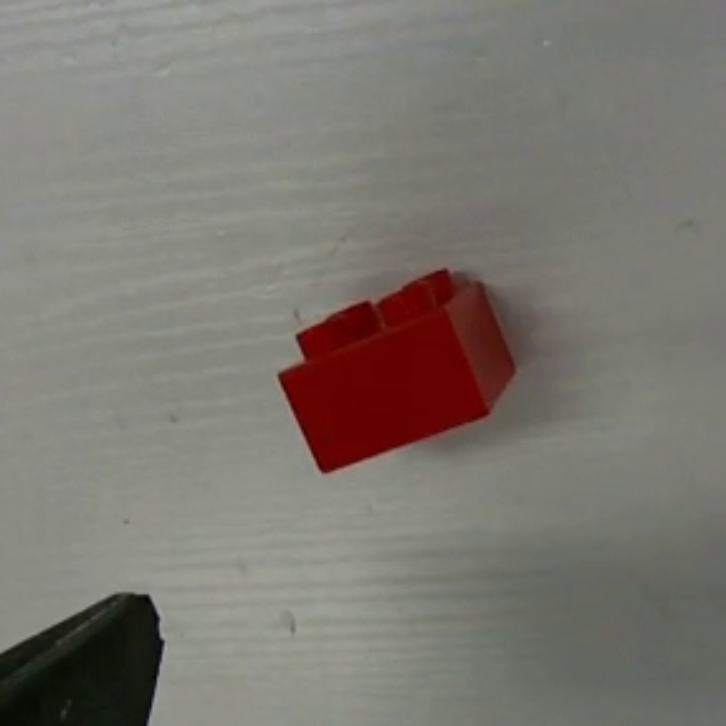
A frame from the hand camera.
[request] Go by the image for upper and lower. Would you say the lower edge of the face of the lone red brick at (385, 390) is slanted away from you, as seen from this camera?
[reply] yes
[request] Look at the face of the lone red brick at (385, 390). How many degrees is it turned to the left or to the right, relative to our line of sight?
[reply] 15 deg to the left
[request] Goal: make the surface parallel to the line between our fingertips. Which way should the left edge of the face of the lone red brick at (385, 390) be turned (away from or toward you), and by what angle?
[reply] turn it 11 deg toward me
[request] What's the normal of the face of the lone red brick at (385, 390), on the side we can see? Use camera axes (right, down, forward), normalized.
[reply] [-0.28, 0.25, -0.93]
